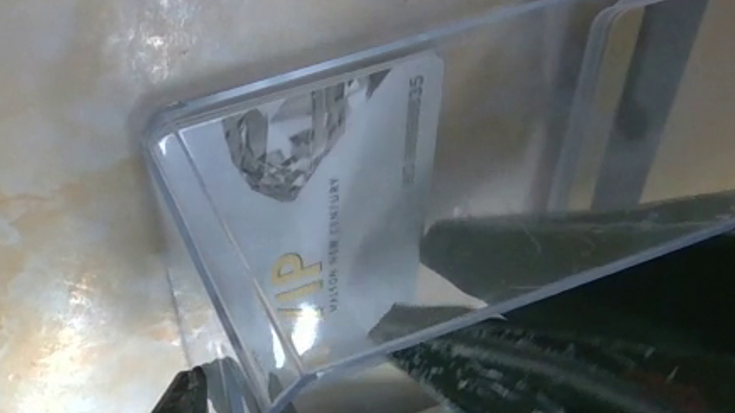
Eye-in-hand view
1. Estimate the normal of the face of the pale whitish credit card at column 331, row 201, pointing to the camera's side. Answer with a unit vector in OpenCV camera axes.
[0.47, 0.53, -0.71]
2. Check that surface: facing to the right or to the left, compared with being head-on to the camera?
right
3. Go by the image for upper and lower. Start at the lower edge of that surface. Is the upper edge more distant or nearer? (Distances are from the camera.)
nearer
